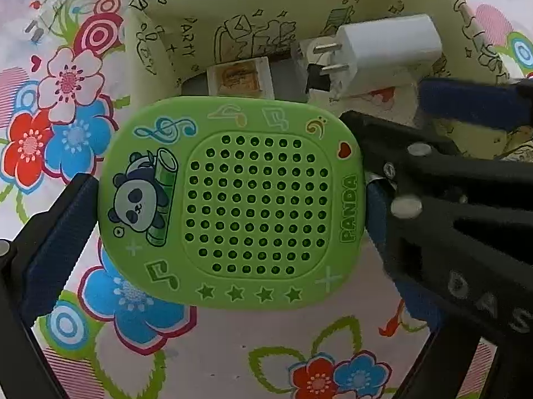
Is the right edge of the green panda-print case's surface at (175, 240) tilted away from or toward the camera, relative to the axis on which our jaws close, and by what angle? Toward by 1 degree.
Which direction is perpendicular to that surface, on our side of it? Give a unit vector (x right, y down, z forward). [0.10, 0.01, -0.99]
